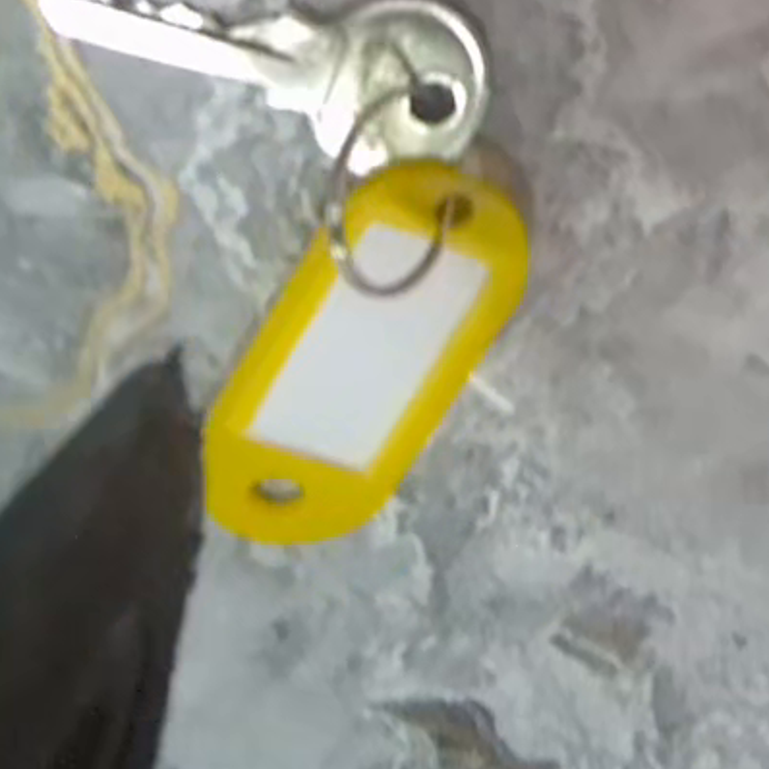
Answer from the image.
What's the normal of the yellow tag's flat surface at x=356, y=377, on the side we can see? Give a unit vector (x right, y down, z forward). (-0.05, 0.72, -0.69)
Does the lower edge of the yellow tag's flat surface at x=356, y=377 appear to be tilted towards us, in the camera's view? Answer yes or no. no
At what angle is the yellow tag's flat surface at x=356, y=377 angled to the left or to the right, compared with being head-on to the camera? to the left by 5 degrees
